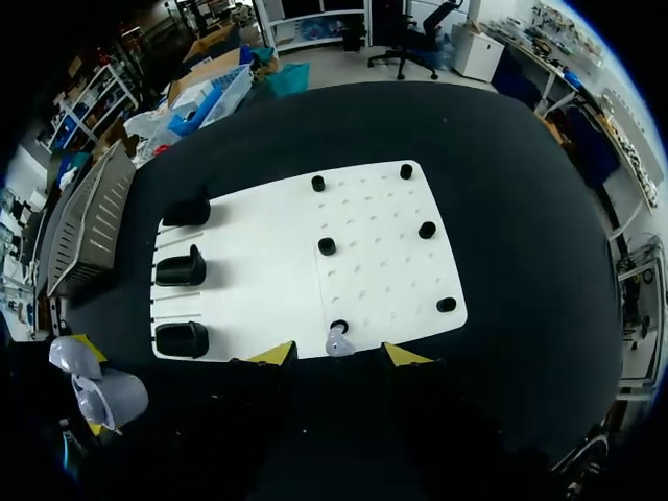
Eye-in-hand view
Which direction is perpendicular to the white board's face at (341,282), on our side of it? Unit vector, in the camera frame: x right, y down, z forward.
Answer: x=-0.09, y=-0.32, z=-0.94
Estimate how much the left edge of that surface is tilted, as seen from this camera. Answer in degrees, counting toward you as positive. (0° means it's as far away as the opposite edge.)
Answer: -3
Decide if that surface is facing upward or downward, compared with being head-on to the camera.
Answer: Upward.
